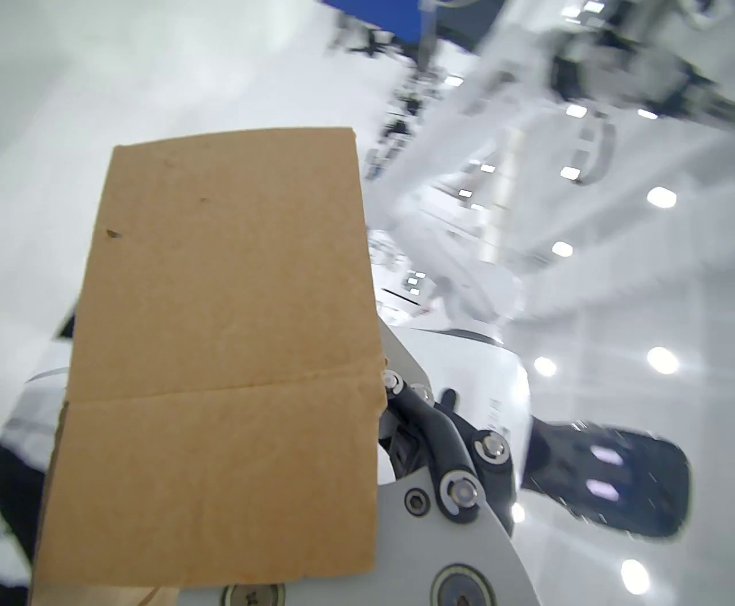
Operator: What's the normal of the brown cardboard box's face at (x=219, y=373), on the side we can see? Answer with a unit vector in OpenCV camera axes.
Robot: [0.10, -0.38, -0.92]
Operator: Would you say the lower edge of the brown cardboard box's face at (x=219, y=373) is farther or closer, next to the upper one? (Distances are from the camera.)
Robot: closer
